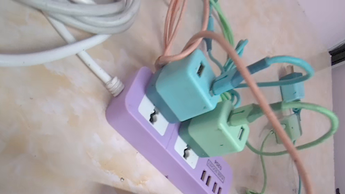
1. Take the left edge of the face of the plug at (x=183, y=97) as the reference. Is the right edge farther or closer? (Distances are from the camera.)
Closer.
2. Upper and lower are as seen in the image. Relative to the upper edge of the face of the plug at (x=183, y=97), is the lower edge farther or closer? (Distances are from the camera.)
Farther.
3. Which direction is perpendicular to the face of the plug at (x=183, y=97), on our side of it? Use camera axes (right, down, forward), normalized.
[-0.27, 0.65, -0.71]
